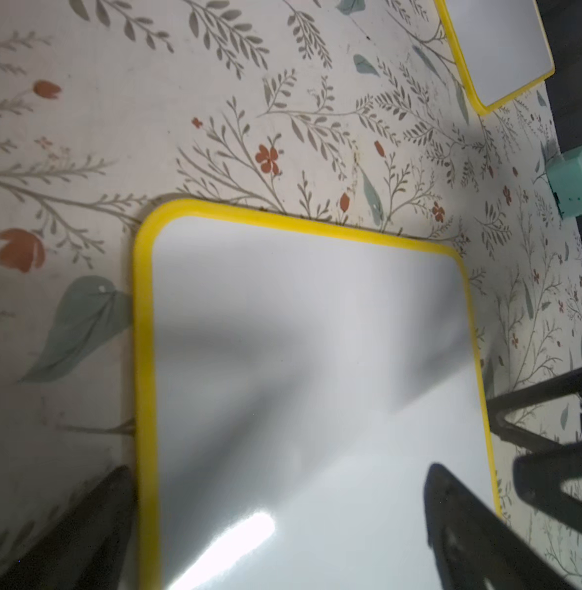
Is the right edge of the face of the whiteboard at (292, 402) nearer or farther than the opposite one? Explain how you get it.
Normal (right, down, forward): [0.61, -0.14, -0.78]
Result: Farther
